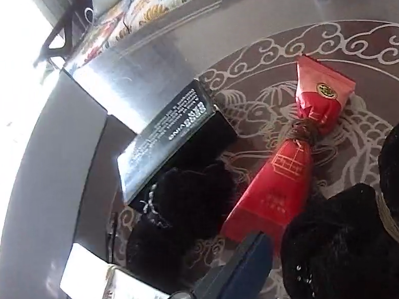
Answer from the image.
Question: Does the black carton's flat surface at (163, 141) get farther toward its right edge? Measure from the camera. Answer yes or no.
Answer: No

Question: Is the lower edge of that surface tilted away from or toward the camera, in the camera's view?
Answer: Toward the camera

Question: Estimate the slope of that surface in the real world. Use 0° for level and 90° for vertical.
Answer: 1 degree

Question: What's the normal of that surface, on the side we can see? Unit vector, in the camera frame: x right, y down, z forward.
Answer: [-0.63, -0.49, -0.61]

